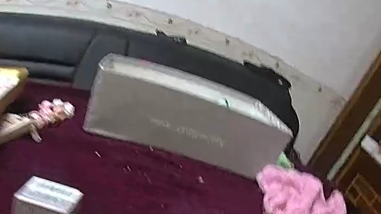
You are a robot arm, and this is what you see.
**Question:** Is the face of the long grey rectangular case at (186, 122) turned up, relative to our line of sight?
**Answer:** no

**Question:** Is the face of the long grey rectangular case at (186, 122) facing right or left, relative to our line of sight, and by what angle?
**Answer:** right by 5°

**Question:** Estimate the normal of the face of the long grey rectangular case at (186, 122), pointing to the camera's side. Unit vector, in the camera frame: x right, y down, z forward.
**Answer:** (0.10, 0.31, -0.95)

